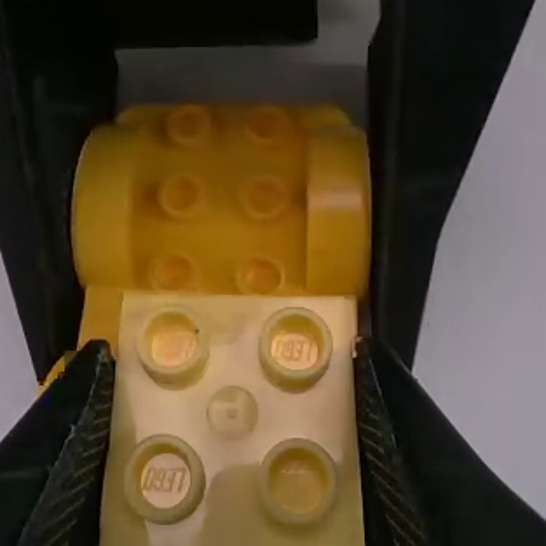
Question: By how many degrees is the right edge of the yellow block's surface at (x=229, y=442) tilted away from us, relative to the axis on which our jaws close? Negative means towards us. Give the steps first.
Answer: Normal (right, down, forward): (0.02, -0.31, -0.95)
Line between the fingertips: (1.00, -0.01, 0.07)
Result: -3

